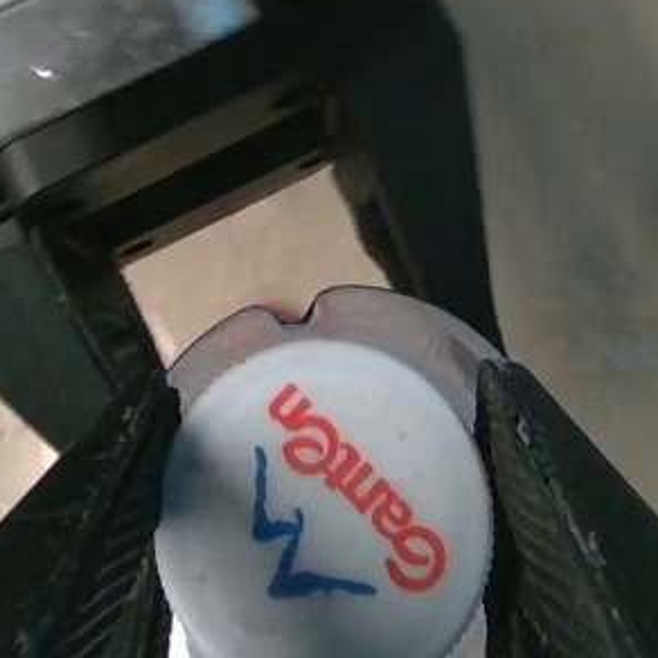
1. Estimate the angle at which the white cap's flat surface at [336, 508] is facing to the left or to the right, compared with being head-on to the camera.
Left by 3°
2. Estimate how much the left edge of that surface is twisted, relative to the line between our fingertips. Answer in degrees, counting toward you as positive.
-3
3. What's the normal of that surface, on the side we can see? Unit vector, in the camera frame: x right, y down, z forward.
x=-0.07, y=-0.09, z=-0.99
